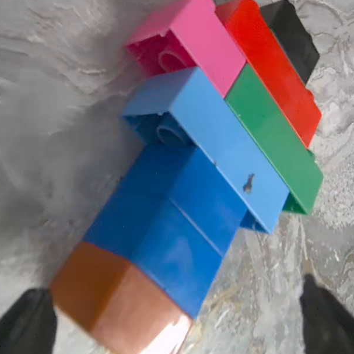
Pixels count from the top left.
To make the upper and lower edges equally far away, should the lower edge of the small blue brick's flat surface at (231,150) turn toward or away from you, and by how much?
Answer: 0°
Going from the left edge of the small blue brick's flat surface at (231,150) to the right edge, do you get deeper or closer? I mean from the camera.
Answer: deeper
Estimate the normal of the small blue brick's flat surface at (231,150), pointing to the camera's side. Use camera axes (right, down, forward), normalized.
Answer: (0.59, 0.05, -0.80)
